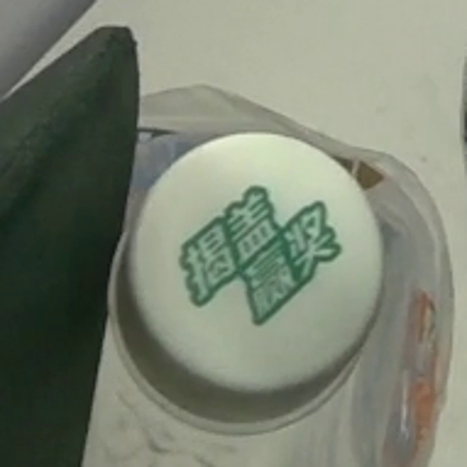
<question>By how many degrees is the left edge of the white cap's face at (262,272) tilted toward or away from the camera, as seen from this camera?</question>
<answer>5° toward the camera</answer>
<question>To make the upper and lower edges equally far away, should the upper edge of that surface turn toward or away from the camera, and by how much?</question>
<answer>turn it 3° toward the camera</answer>
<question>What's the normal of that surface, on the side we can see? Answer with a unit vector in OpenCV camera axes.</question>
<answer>[0.07, -0.09, -0.99]</answer>
